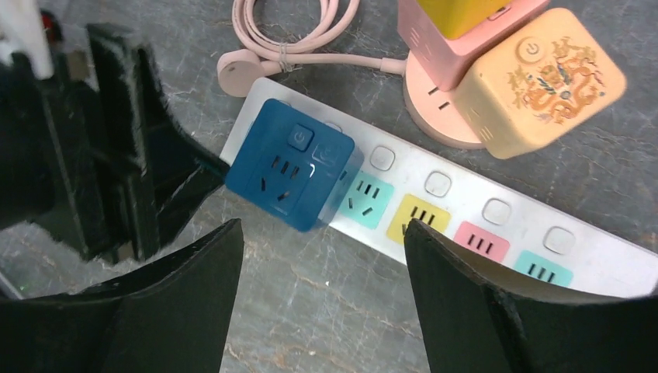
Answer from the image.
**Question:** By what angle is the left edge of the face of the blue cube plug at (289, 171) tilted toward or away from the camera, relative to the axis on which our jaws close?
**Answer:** away from the camera by 11 degrees

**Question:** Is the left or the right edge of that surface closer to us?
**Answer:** the right edge

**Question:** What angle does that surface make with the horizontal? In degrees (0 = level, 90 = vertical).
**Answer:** 1 degree

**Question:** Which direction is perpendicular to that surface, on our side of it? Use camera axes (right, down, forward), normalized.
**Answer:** (-0.18, -0.04, -0.98)

